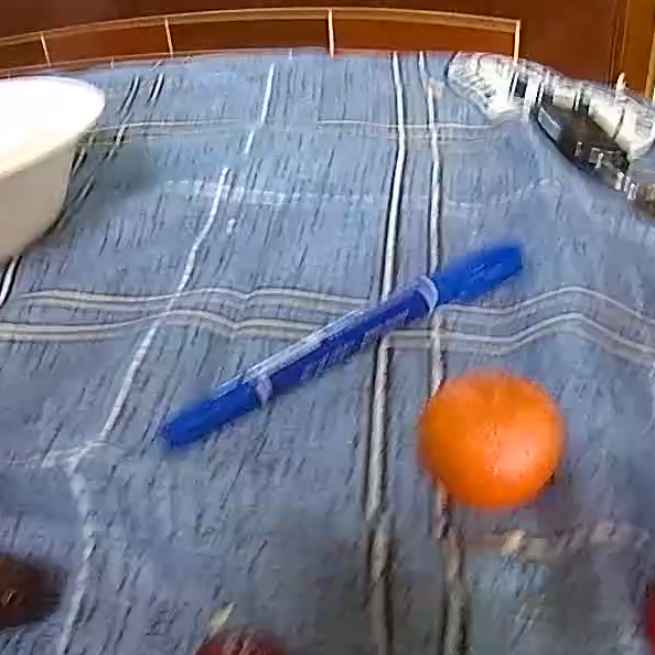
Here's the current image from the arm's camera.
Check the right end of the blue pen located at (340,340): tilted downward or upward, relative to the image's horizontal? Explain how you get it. Ends: right (520,248); left (162,440)
Result: up
